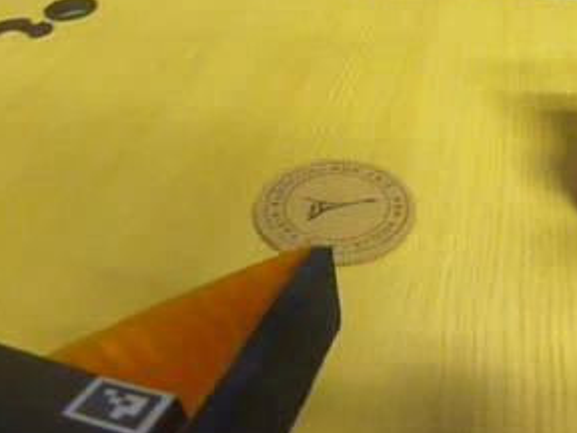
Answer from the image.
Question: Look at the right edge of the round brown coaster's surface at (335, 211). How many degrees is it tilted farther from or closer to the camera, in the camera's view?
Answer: 4 degrees closer

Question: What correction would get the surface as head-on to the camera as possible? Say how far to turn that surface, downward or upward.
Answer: Turn it 43 degrees down

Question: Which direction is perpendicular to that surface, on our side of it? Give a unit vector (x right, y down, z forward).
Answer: [-0.10, -0.68, -0.73]

